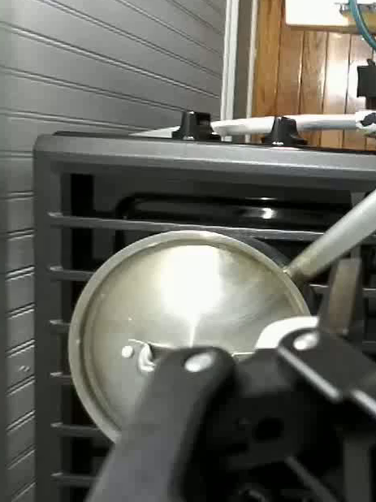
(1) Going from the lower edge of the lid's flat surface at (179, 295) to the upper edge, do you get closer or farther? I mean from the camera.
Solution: Closer
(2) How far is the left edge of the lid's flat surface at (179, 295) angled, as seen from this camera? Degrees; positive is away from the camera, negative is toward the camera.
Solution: 27
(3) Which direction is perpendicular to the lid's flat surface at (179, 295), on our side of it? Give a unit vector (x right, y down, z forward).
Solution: [-0.44, 0.07, -0.90]
